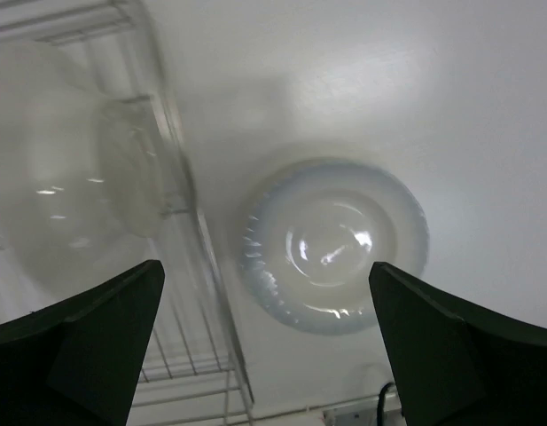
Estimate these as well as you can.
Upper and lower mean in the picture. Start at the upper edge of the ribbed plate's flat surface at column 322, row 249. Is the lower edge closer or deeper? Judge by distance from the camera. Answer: Deeper.
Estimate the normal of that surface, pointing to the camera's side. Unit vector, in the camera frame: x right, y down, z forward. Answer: (-0.01, 0.29, -0.96)
